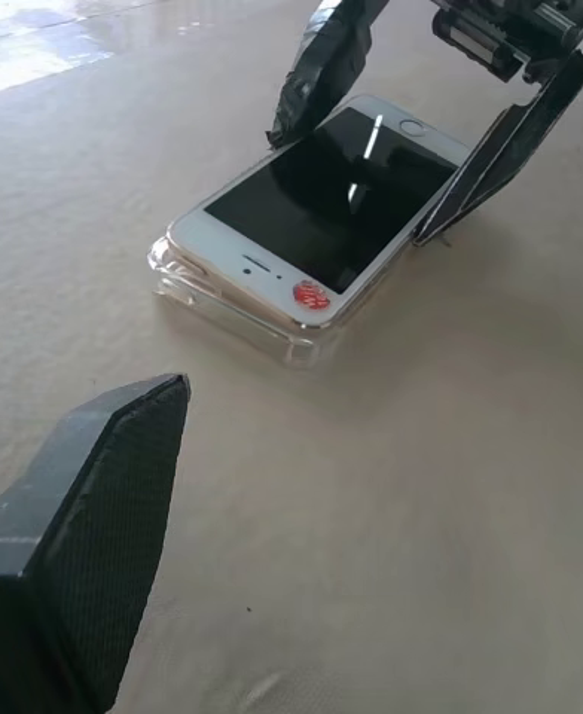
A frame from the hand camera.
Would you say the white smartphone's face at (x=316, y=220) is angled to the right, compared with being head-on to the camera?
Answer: Yes.
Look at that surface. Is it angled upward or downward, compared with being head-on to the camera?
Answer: Up.
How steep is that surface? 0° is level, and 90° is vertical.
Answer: 6°.
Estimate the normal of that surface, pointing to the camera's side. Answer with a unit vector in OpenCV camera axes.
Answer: (0.15, -0.57, -0.81)
